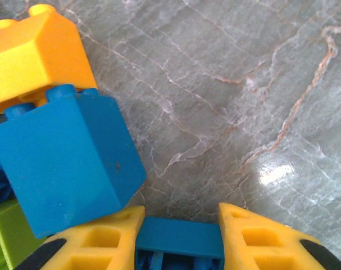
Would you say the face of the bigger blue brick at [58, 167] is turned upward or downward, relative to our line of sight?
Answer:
down
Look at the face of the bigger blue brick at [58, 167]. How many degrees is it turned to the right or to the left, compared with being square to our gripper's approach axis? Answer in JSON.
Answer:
{"direction": "left", "degrees": 5}
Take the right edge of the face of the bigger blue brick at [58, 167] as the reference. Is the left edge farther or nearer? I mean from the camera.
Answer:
farther
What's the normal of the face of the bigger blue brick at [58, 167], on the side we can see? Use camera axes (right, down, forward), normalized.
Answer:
[-0.14, 0.12, -0.98]
